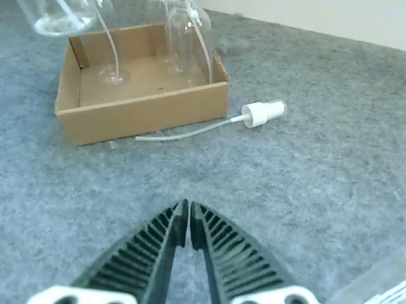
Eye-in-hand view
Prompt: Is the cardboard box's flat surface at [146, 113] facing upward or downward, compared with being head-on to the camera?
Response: down

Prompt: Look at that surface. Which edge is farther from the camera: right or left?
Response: right

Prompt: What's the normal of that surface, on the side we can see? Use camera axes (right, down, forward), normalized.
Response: (0.26, 0.74, -0.62)

